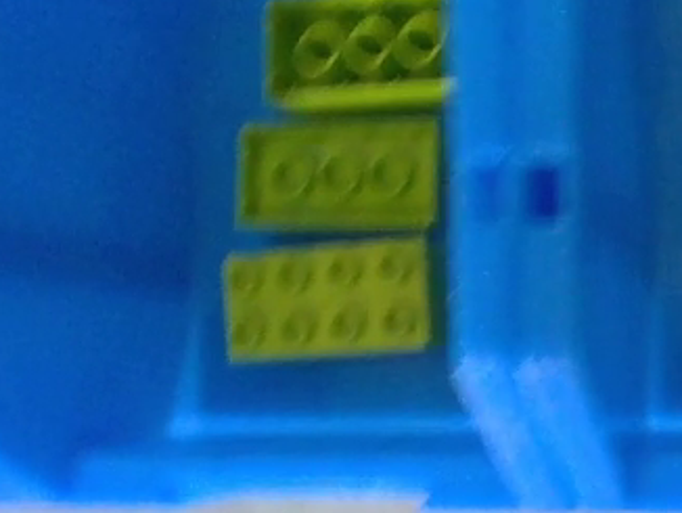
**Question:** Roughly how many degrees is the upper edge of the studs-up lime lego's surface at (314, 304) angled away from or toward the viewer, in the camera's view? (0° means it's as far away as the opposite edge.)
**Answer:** Away from the viewer by 3°.

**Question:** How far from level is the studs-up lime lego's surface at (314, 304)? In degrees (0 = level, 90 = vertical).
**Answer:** 1°.

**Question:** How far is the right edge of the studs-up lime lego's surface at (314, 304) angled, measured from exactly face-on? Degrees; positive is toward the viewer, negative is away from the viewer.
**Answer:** 27

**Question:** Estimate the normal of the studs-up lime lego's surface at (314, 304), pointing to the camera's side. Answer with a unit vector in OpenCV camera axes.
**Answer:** (-0.43, -0.10, -0.90)

